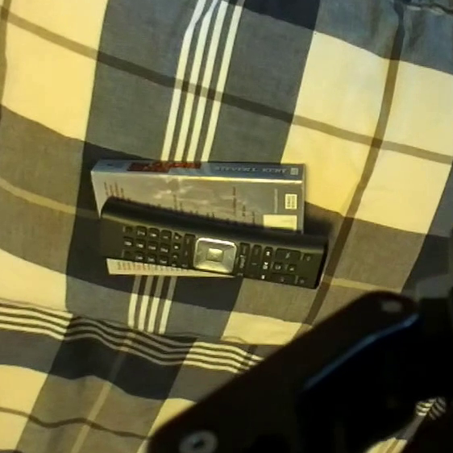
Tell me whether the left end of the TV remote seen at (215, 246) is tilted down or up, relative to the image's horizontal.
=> Up
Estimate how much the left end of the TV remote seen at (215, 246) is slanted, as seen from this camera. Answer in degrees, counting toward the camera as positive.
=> -4
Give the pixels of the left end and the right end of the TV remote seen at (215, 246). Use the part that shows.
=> (97, 226) and (323, 264)
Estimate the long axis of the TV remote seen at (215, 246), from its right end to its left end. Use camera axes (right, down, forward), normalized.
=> (-0.98, -0.18, 0.05)
